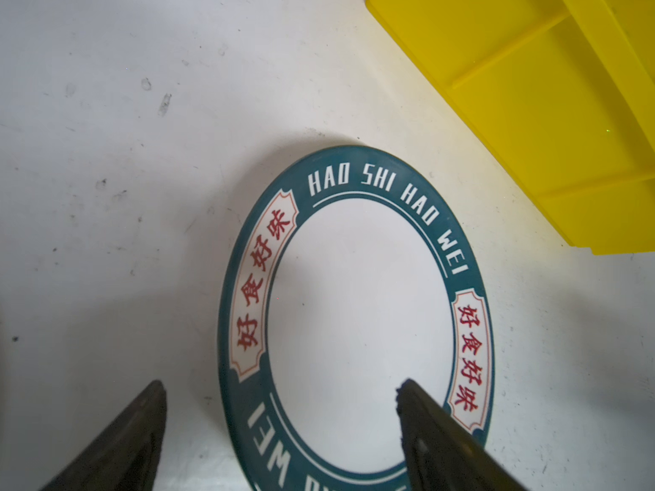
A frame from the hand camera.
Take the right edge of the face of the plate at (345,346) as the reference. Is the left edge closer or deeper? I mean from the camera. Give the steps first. Normal (right, down, forward): x=0.60, y=-0.15, z=-0.79
Result: closer
